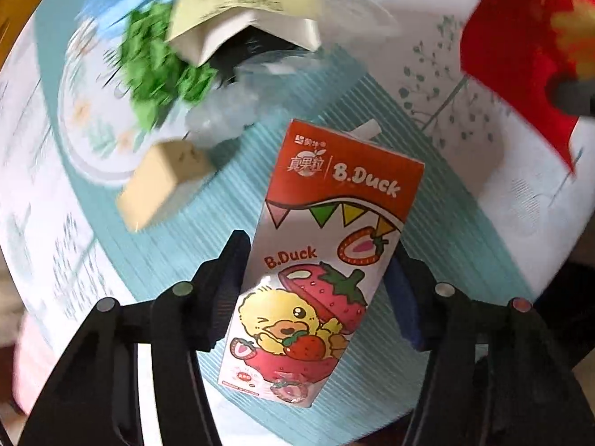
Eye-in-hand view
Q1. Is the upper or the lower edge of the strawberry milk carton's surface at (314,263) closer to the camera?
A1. upper

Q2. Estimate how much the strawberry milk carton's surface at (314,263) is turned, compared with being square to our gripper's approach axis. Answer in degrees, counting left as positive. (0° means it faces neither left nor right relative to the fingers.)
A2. 2

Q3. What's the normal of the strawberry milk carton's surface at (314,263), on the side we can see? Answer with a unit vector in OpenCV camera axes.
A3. x=-0.07, y=0.28, z=-0.96

